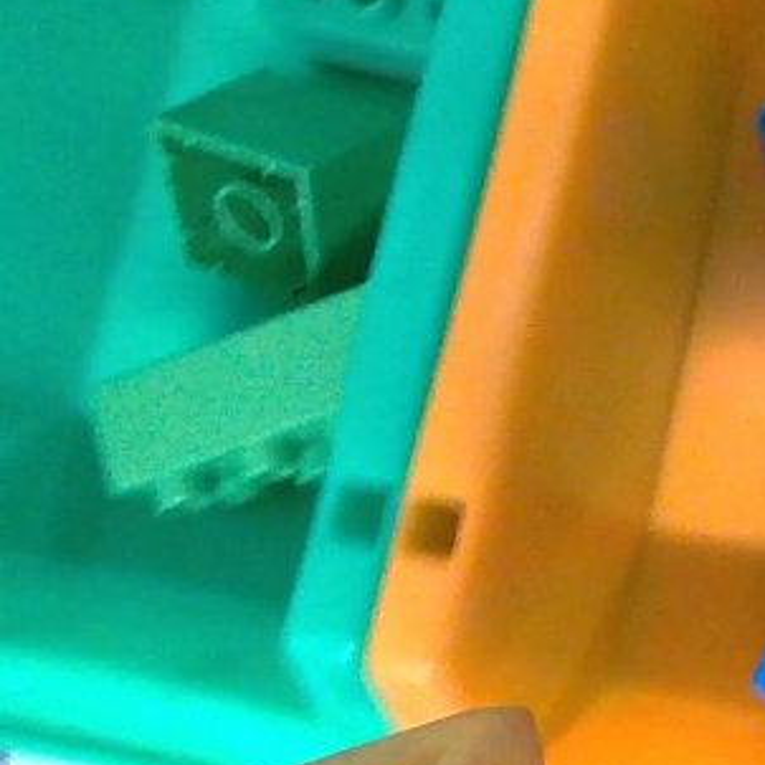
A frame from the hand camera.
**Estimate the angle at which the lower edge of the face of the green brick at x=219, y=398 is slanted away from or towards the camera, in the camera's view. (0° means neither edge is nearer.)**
6 degrees towards the camera

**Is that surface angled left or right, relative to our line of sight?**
Left

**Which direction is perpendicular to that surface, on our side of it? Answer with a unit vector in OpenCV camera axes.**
(-0.47, -0.10, -0.88)

